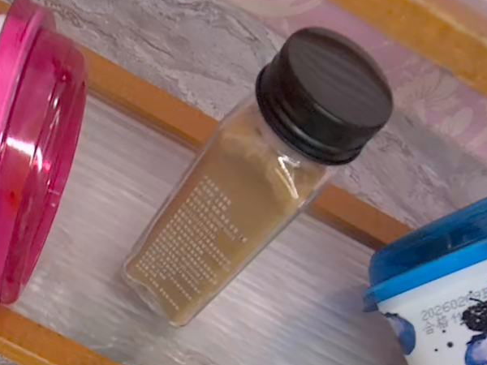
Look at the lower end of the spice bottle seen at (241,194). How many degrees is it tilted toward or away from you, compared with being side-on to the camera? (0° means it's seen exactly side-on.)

away by 31 deg

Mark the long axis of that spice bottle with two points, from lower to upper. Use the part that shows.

(148,304) and (361,51)

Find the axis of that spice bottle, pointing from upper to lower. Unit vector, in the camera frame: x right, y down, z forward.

[-0.57, 0.66, 0.48]

